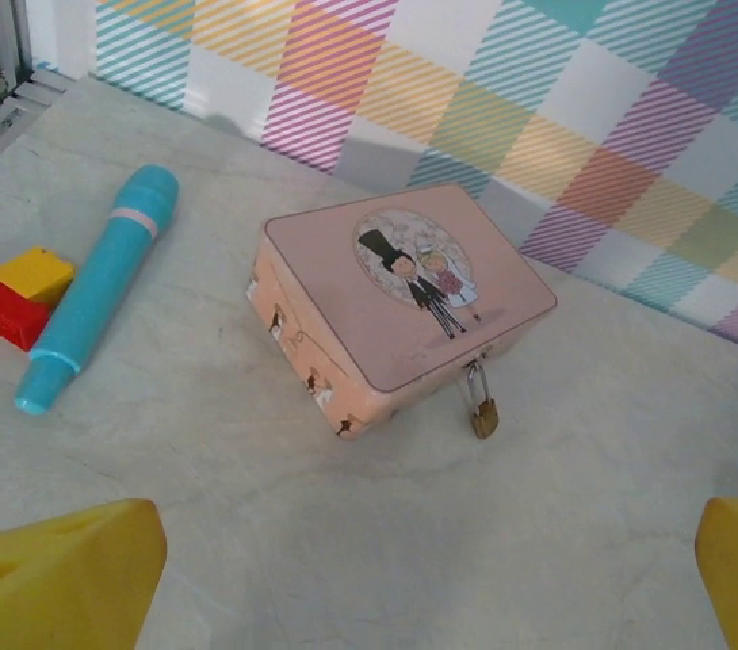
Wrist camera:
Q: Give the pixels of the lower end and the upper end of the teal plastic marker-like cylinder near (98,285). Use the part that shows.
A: (29,413) and (162,167)
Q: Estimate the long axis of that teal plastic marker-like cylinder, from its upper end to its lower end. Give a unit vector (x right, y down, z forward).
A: x=-0.14, y=0.82, z=-0.55
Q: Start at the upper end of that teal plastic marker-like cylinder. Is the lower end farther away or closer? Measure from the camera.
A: Closer.
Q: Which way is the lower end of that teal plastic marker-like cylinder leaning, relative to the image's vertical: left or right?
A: Left.
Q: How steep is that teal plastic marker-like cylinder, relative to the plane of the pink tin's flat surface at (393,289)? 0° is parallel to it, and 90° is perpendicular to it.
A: 5 degrees.
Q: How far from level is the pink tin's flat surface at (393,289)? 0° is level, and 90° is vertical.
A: 0 degrees.
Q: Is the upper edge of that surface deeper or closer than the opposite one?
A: Deeper.
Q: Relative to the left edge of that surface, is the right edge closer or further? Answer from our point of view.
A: Further.
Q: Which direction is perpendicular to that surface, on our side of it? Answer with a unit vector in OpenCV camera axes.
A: x=0.34, y=-0.55, z=-0.76
